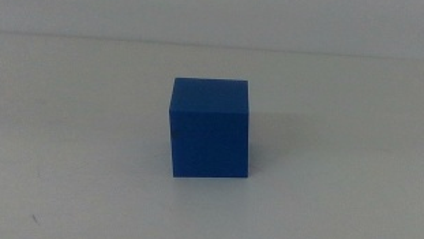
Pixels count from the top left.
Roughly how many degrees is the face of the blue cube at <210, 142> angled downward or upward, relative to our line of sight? down by 31 degrees
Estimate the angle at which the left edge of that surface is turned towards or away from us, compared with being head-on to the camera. away by 3 degrees
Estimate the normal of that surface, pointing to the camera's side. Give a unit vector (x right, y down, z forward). x=-0.04, y=0.48, z=-0.88
